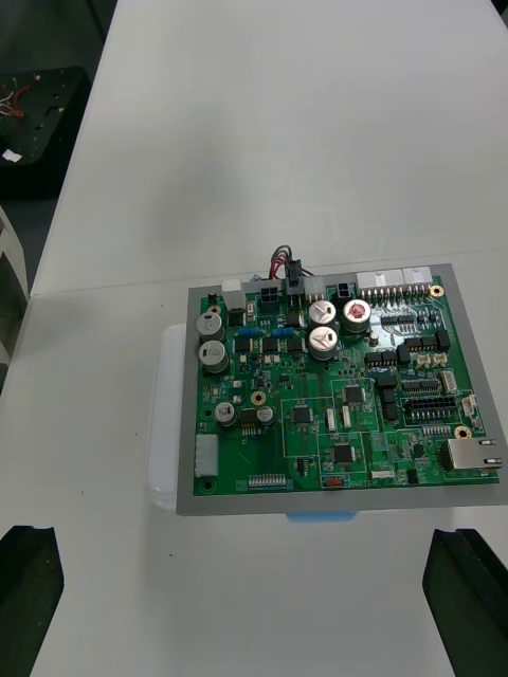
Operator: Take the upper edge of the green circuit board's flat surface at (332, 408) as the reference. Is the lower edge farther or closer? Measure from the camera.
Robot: closer
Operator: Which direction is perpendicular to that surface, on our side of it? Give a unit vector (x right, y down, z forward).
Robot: [-0.13, -0.45, -0.88]
